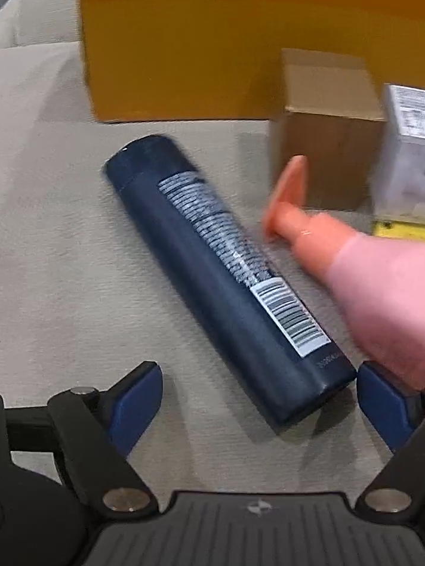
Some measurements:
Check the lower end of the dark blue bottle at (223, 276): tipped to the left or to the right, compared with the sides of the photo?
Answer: right
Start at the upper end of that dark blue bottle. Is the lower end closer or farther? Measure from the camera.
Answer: closer
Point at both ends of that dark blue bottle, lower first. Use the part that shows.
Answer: (319, 408) and (129, 142)
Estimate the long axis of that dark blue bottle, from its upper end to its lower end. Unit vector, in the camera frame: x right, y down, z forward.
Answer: [0.53, 0.75, -0.39]
